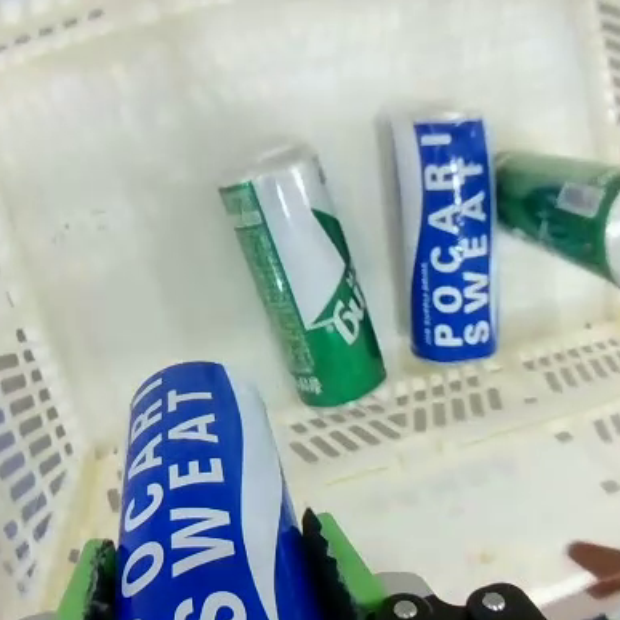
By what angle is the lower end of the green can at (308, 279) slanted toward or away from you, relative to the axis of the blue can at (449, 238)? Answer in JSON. {"direction": "away", "degrees": 2}
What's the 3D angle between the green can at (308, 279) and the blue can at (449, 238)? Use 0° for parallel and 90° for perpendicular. 10 degrees
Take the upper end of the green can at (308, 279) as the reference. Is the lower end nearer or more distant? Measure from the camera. more distant
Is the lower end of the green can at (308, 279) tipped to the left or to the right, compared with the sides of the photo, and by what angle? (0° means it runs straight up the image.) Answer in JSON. {"direction": "right", "degrees": 19}
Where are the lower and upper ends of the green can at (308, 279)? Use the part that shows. (348, 403) and (264, 157)
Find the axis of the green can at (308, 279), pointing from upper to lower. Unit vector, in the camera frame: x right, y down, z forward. x=0.30, y=0.89, z=0.35
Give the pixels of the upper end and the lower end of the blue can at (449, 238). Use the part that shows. (438, 114) and (455, 362)
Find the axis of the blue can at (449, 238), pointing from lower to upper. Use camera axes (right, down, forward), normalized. x=-0.13, y=-0.94, z=-0.32
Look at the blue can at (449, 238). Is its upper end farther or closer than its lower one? closer
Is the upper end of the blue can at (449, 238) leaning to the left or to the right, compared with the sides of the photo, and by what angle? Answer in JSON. {"direction": "left", "degrees": 4}
